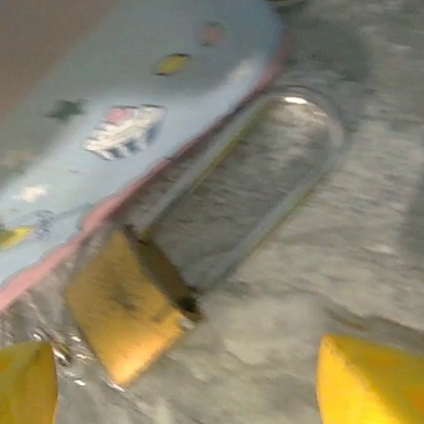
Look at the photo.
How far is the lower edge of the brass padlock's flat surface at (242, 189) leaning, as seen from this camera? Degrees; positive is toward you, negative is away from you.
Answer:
3
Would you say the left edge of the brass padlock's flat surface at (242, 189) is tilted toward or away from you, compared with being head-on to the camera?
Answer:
Away.
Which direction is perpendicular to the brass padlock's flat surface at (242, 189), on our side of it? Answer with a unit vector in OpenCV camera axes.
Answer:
(-0.43, -0.01, -0.90)
